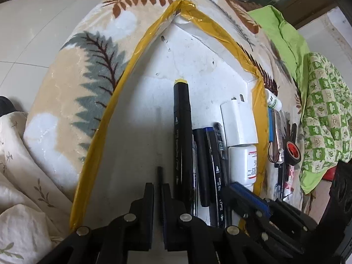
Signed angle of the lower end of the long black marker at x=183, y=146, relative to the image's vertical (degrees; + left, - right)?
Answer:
-1
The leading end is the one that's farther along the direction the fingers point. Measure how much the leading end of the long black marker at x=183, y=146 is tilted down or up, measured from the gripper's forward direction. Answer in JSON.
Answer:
{"direction": "up", "degrees": 66}
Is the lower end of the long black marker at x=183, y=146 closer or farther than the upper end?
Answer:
Closer.
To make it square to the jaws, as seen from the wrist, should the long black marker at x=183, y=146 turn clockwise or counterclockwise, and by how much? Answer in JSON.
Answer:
{"turn": "none", "degrees": 0}
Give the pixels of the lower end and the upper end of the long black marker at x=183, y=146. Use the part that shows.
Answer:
x=183, y=213 and x=180, y=79
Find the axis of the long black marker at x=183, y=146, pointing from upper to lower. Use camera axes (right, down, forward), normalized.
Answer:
[0.02, 0.97, -0.24]
